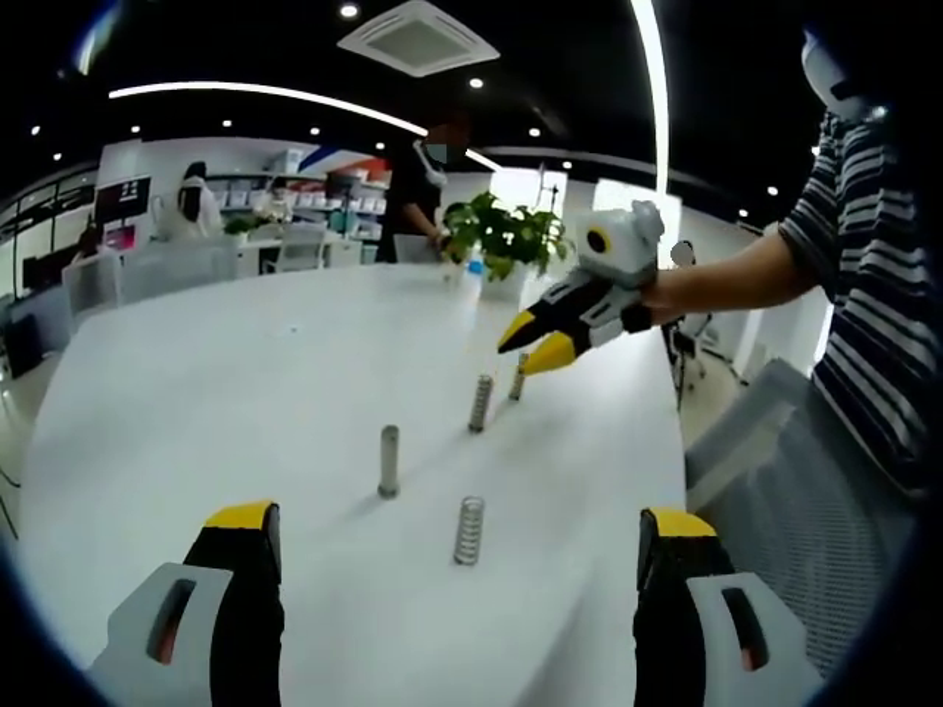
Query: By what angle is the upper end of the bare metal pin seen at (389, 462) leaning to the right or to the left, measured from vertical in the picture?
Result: 1° to the right
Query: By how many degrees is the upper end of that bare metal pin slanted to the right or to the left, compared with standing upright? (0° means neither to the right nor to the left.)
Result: 0°
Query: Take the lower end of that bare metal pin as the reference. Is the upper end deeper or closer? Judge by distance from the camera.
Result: Closer
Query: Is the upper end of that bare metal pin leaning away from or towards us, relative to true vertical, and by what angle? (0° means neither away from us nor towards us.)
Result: 0°
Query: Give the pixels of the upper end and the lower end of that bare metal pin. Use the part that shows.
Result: (390, 426) and (389, 498)
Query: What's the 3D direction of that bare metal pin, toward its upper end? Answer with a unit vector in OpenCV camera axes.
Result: (0.17, -0.91, -0.37)
